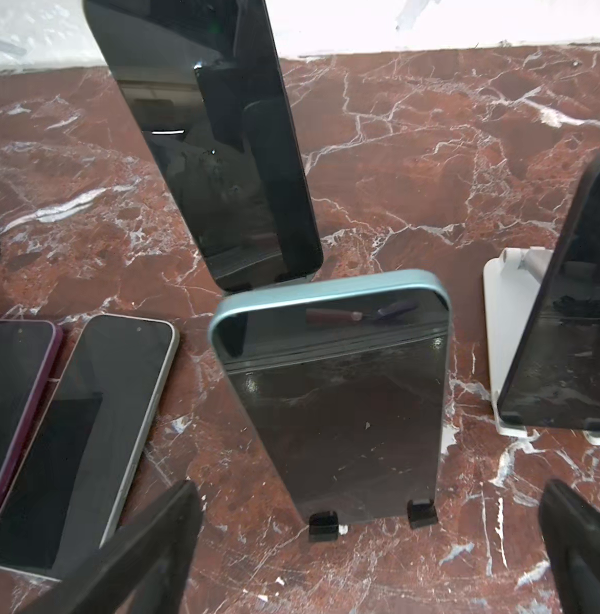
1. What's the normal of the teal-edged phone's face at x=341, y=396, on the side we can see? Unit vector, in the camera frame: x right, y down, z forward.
[-0.05, 0.65, -0.76]
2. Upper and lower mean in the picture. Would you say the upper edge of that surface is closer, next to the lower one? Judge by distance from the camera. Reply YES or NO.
YES
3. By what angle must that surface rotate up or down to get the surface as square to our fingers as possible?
turn it up by 14°
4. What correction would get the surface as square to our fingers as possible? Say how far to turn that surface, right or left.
turn it left by 5°
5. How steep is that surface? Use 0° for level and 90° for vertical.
65°
